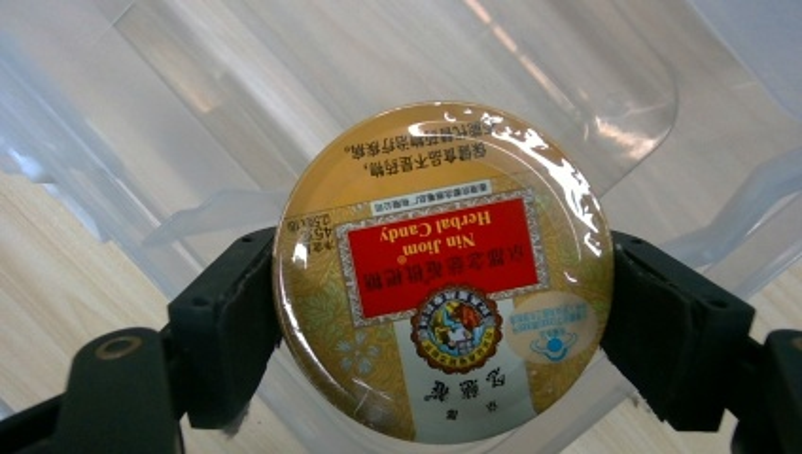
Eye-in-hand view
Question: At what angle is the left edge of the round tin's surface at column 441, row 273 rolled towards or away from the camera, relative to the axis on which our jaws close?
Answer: Towards the camera by 2 degrees

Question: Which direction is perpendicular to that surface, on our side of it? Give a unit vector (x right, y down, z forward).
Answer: x=0.04, y=0.02, z=-1.00

